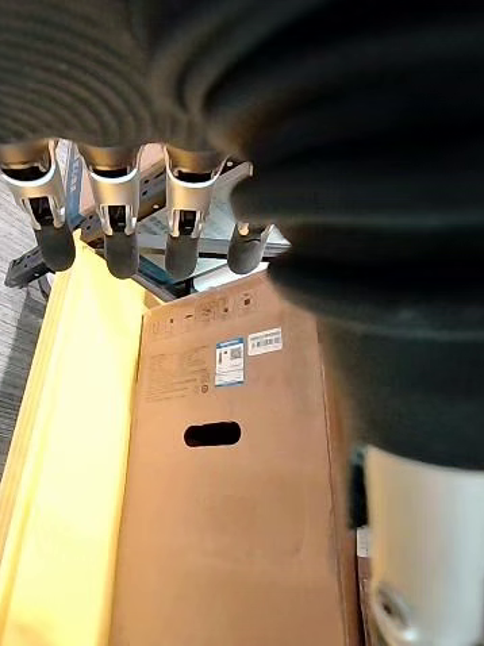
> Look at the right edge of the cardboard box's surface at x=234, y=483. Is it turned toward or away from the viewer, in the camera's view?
Toward
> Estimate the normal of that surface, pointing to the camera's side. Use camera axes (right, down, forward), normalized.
(-0.49, -0.40, -0.77)
